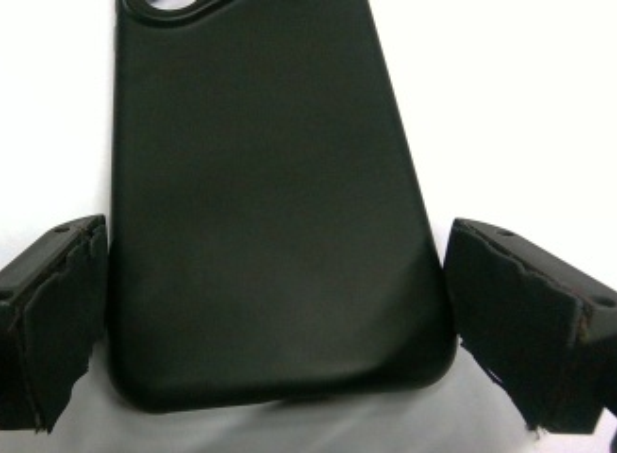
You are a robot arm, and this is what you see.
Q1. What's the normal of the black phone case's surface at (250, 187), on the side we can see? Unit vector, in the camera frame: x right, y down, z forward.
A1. x=0.18, y=-0.35, z=-0.92

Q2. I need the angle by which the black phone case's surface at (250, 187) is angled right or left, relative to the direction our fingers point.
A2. 2 degrees right

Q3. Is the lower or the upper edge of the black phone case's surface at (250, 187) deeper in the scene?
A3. upper

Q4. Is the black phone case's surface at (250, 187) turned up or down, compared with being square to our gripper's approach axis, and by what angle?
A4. 38 degrees up

